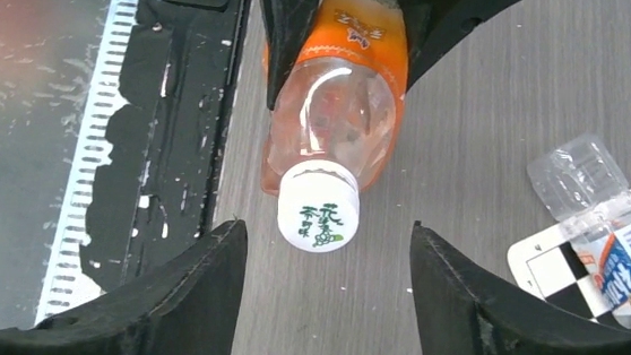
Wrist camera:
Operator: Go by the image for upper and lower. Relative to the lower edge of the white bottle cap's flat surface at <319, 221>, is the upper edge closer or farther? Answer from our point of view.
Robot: closer
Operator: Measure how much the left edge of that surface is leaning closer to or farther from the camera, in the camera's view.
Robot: closer by 2°
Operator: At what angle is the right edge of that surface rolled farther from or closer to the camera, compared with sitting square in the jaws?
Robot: farther by 3°
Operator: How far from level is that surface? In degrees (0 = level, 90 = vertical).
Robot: 48°
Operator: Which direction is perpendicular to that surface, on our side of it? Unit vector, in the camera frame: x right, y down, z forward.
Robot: x=0.02, y=0.58, z=-0.82
